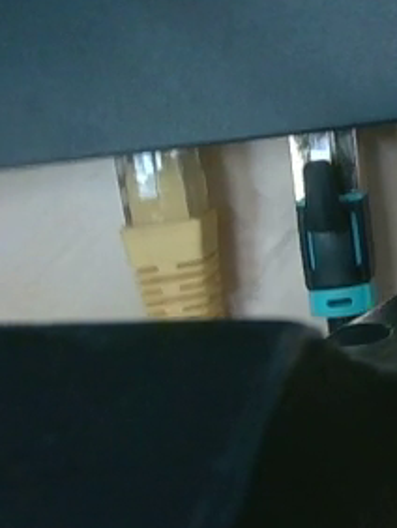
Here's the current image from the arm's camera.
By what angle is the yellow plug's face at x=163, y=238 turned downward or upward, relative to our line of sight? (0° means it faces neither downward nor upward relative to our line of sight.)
Down by 12°.
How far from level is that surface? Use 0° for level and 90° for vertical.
5°.
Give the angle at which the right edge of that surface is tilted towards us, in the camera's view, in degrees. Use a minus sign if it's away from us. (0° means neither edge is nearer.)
18
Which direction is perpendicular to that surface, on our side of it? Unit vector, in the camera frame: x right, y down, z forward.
[-0.26, 0.23, -0.94]
